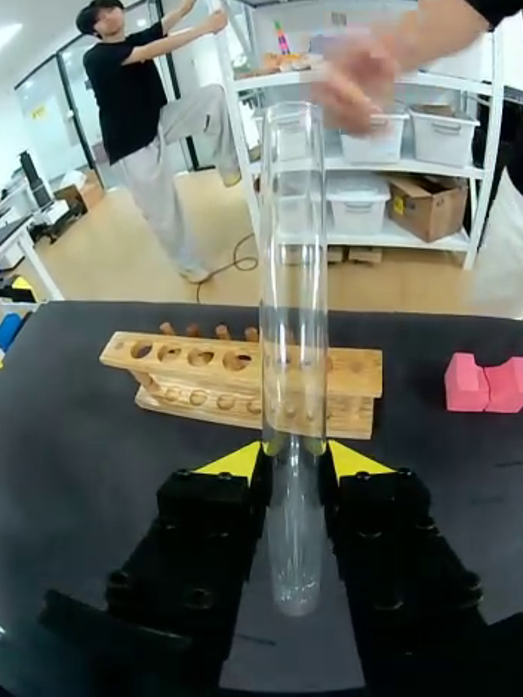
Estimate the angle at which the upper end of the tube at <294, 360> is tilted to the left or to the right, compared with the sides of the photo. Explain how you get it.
Ends: upper <294, 102>; lower <298, 616>
Result: 0 deg
